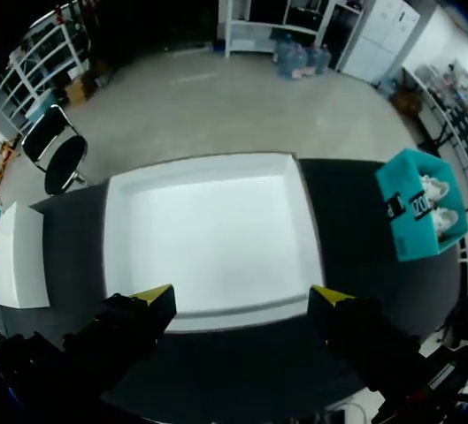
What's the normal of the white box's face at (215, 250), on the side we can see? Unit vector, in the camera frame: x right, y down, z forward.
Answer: (0.03, -0.30, -0.95)
